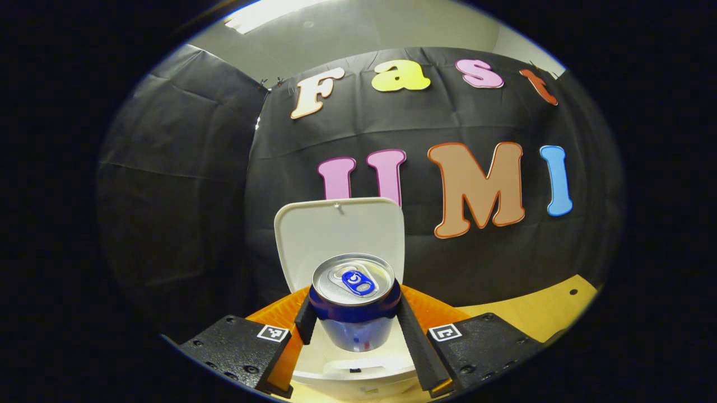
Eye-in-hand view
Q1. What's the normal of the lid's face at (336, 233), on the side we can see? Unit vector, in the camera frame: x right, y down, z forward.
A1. x=0.13, y=0.13, z=-0.98

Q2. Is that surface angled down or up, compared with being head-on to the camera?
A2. Down

